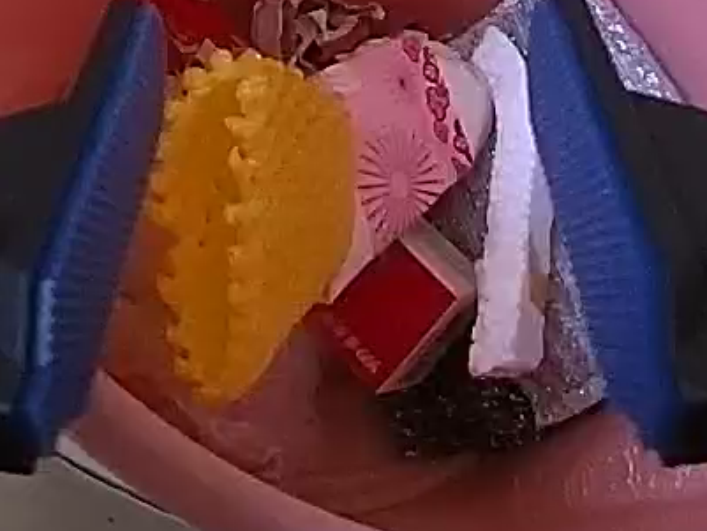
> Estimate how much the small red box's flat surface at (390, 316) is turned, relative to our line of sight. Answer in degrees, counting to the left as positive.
31
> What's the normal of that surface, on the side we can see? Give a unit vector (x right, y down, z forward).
(-0.52, 0.27, -0.81)
